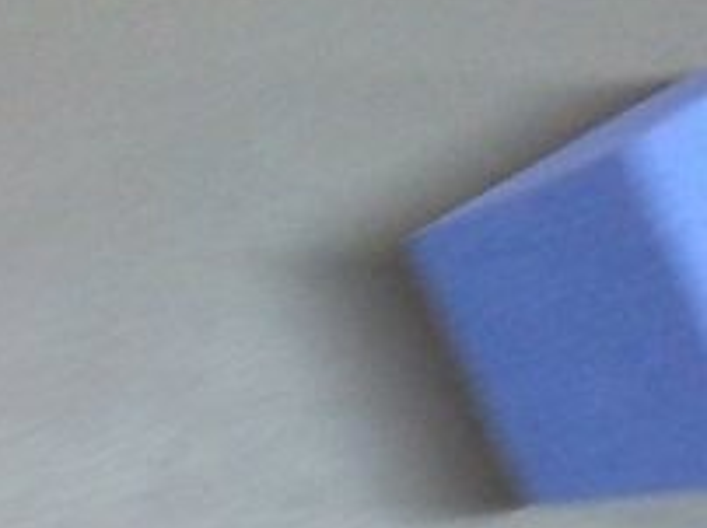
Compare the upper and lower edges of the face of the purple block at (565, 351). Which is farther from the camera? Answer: lower
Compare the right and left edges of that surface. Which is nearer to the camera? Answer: right
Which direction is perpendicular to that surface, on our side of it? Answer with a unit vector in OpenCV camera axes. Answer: [-0.74, 0.43, -0.52]
